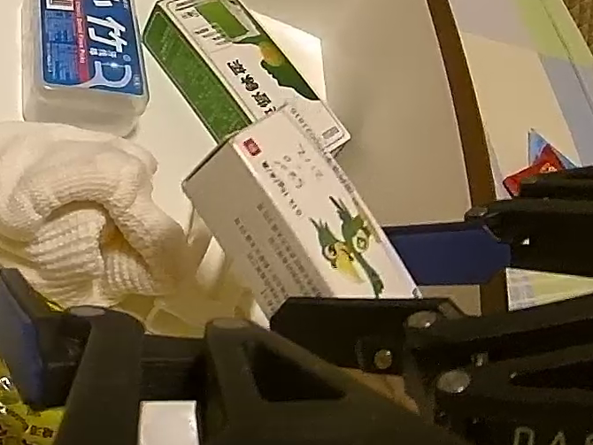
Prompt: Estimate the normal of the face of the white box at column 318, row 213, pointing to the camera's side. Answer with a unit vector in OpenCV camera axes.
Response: [0.63, -0.45, -0.64]

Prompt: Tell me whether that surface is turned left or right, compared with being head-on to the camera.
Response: right

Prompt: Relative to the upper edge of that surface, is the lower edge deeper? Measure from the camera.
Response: no

